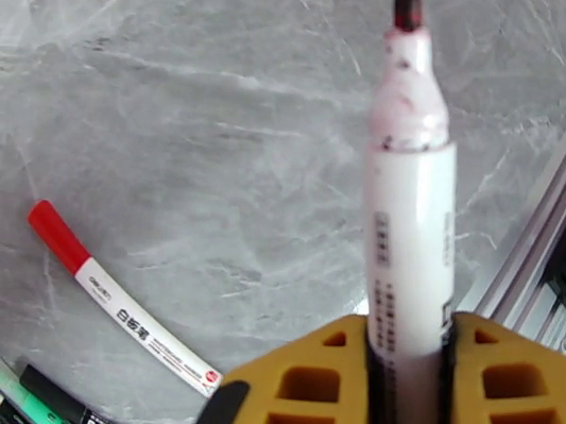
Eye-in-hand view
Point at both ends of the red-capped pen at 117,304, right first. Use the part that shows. 215,388 and 33,206
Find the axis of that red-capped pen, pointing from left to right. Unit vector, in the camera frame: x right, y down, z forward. [0.72, 0.68, 0.15]
